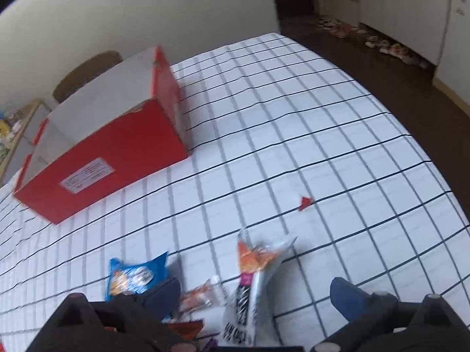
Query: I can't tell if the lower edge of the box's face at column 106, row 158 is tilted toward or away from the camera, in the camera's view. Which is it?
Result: Away
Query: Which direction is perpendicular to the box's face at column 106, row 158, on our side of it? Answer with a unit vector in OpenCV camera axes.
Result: [0.26, 0.77, -0.59]
